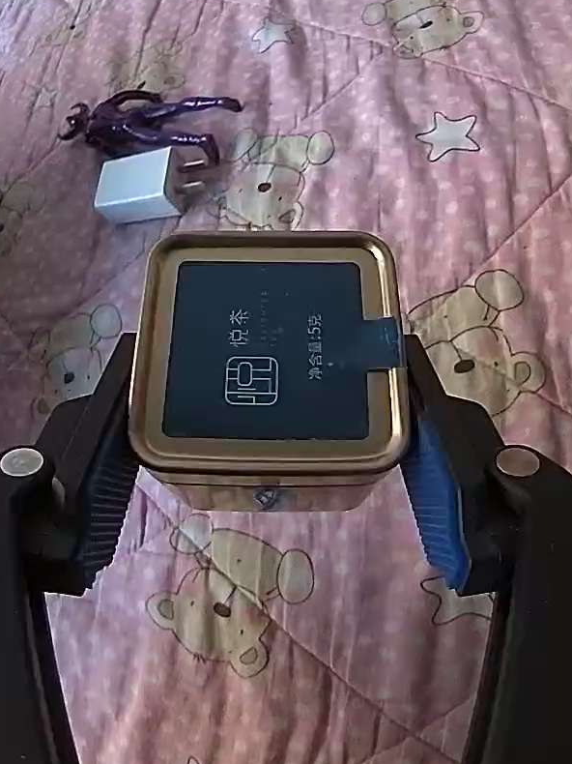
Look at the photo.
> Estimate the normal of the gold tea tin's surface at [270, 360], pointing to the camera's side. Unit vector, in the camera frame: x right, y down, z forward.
[-0.01, -0.33, -0.94]
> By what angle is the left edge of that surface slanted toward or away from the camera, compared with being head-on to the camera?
away by 2 deg
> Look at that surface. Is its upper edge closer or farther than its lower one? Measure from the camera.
farther
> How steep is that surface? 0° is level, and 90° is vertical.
19 deg
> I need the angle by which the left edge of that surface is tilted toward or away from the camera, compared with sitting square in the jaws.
away by 2 deg
